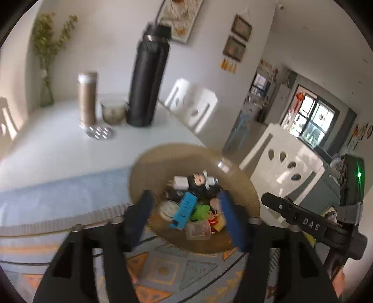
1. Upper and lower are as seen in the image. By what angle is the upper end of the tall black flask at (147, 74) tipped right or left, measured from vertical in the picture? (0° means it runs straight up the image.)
Right by 12°
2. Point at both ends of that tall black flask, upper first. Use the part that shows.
(160, 25) and (138, 126)
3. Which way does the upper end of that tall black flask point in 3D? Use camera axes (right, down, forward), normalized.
[0.27, -0.80, -0.53]
